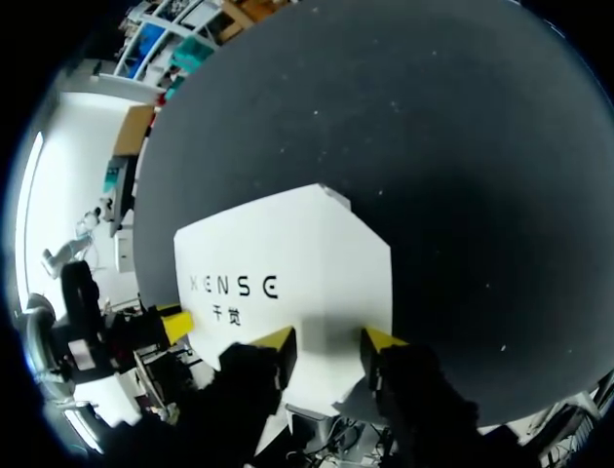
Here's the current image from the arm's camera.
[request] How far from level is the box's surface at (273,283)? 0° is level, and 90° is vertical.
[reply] 1°
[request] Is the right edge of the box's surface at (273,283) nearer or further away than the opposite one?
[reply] nearer
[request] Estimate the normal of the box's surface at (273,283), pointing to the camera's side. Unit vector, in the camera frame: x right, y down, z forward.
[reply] (-0.48, -0.05, -0.87)
